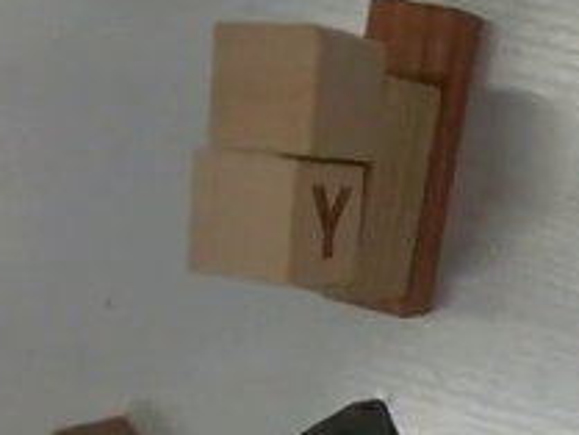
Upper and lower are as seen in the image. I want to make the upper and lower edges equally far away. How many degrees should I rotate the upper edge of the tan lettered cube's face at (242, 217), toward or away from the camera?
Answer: 0 degrees
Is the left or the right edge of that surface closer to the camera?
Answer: Right
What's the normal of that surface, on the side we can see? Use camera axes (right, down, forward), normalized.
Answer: [-0.58, 0.00, -0.81]
